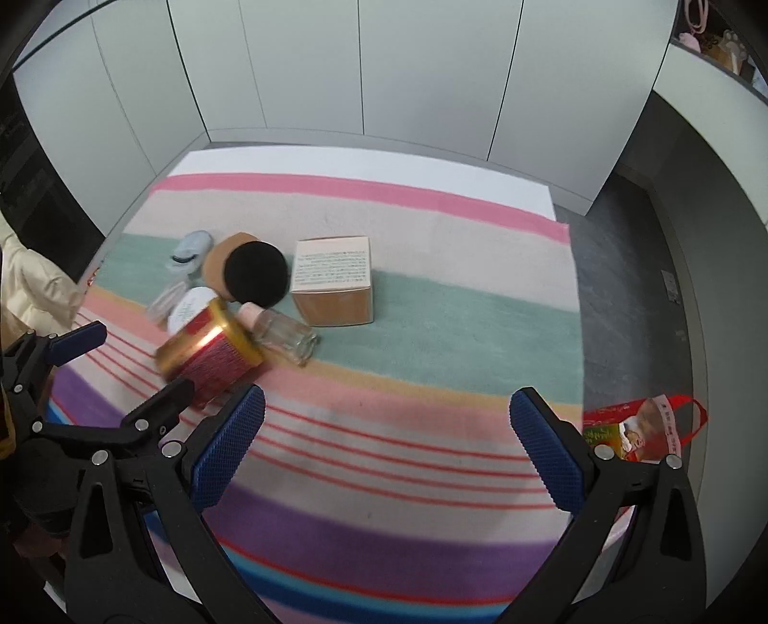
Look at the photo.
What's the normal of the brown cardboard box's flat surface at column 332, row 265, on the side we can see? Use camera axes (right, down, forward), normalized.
x=0.00, y=-0.42, z=-0.91

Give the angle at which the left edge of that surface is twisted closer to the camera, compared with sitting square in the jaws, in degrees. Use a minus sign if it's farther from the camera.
0

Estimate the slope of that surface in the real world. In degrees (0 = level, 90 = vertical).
2°

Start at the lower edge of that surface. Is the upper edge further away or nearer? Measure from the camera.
further away

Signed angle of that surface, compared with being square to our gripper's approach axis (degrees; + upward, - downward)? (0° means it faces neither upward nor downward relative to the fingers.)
41

